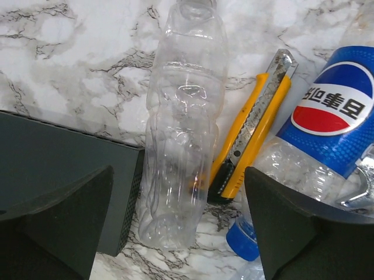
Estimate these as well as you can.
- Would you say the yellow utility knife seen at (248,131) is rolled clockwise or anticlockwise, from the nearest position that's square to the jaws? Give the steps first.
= Ends: upper (287,50); lower (213,204)
Axis, lower to upper (right, down, forward): (0.42, -0.91, -0.08)
Fingers: (0.00, -0.76, 0.65)
Result: clockwise
